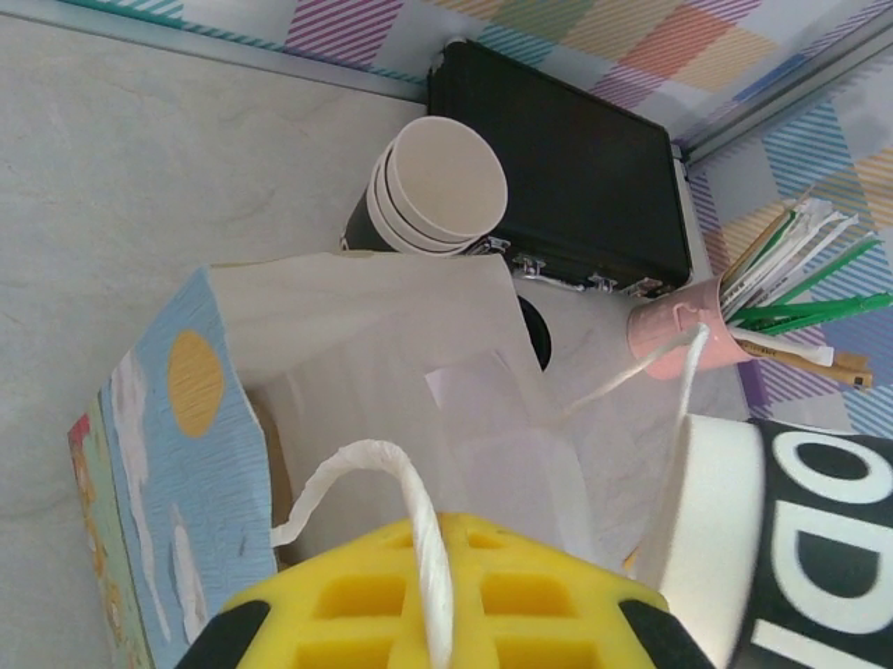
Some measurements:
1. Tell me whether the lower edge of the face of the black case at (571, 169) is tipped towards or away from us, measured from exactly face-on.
towards
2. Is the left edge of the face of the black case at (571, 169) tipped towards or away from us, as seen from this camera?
towards
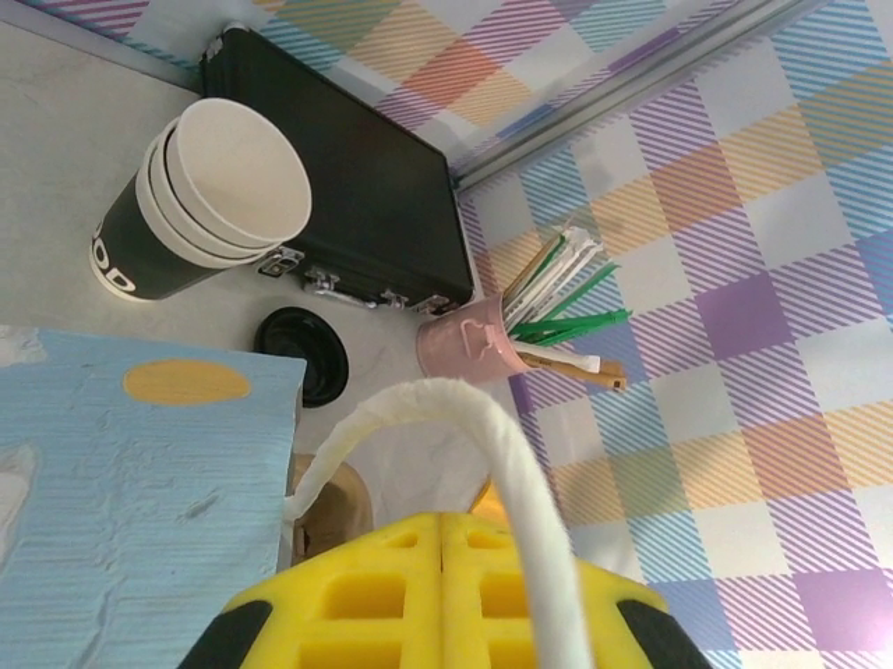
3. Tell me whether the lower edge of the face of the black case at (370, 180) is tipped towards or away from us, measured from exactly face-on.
towards
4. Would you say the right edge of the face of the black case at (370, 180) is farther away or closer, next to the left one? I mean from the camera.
farther away
